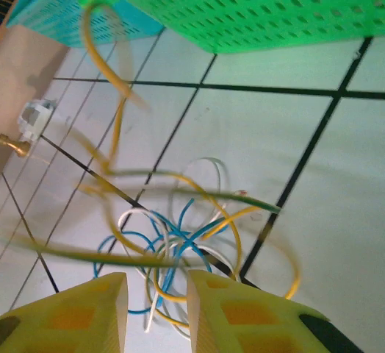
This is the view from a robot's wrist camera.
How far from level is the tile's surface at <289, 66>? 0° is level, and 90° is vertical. 1°
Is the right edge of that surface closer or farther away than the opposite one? closer
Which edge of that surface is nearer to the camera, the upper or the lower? the lower edge
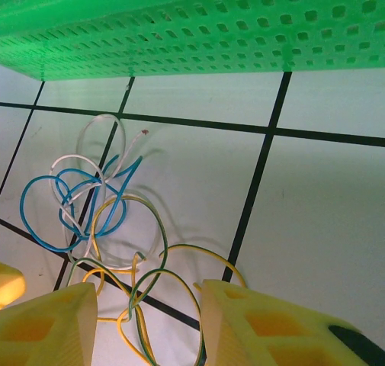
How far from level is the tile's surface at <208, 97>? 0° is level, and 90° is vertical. 1°
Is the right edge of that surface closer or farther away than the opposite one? closer
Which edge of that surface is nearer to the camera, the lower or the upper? the lower edge
